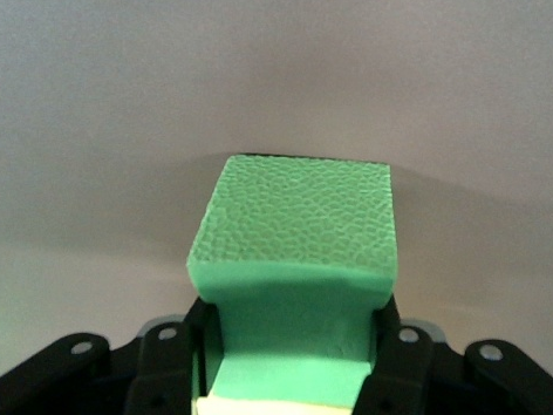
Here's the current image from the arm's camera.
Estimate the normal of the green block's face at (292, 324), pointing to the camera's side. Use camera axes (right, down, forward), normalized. x=-0.13, y=0.54, z=-0.83
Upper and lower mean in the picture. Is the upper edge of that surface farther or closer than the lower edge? closer
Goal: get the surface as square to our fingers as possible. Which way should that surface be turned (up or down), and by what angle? turn it up by 19 degrees
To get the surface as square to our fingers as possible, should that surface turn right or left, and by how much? turn it right by 2 degrees
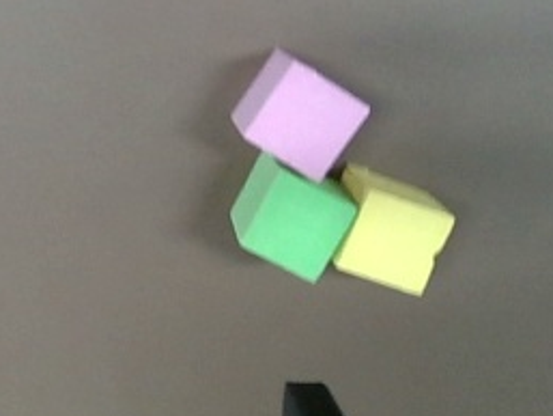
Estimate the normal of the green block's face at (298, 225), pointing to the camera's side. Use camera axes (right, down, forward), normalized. x=0.17, y=0.32, z=-0.93
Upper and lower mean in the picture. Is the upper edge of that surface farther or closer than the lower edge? closer
